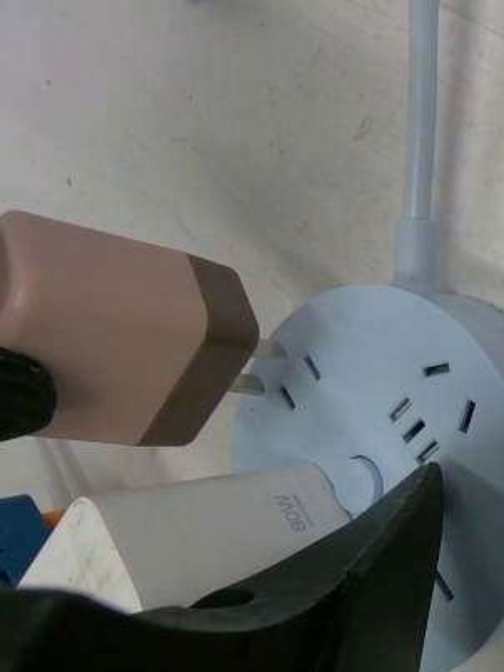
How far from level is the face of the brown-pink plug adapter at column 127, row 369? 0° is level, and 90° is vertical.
78°
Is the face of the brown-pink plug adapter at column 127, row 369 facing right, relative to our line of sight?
Yes
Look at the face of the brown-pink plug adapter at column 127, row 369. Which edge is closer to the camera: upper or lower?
Upper
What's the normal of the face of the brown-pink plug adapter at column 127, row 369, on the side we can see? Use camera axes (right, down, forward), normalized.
x=0.25, y=0.65, z=-0.72
